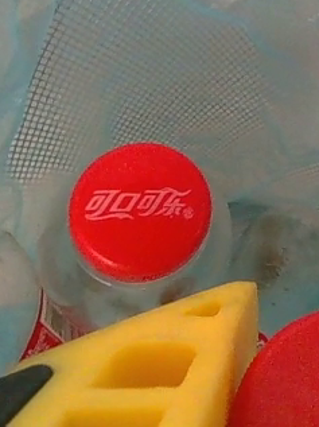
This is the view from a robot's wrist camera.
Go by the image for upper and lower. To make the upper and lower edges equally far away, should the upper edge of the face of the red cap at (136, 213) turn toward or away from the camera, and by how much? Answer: turn it 24 degrees toward the camera
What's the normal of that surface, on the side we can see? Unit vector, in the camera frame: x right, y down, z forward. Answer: x=0.02, y=-0.41, z=-0.91
